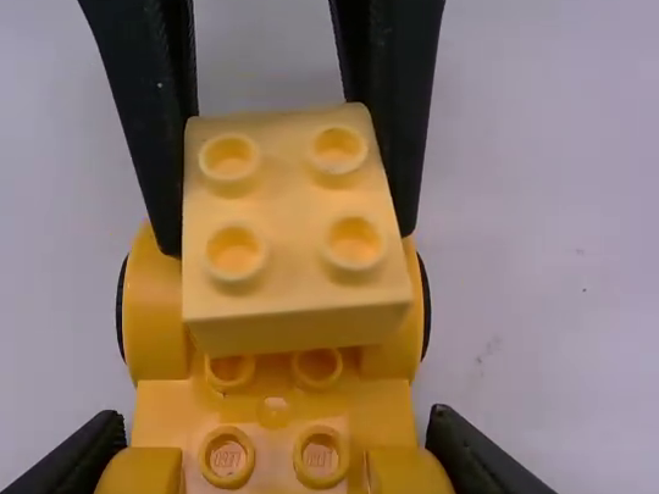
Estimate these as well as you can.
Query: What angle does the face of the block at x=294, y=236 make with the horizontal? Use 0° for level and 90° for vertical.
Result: 6°
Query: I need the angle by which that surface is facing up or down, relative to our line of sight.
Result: 28° up
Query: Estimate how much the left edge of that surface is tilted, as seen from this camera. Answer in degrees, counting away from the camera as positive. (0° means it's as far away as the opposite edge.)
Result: 0
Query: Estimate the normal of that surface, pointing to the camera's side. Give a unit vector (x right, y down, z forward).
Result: x=0.06, y=-0.45, z=-0.89
